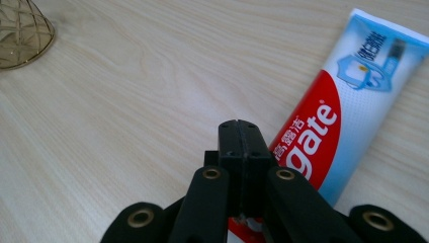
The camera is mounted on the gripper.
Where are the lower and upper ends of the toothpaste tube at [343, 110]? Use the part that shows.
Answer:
[298, 184] and [398, 17]
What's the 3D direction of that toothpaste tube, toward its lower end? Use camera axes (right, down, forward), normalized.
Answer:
x=-0.59, y=0.77, z=-0.23
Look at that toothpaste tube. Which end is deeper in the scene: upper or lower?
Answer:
the upper end
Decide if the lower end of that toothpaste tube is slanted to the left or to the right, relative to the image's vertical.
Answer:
to the left
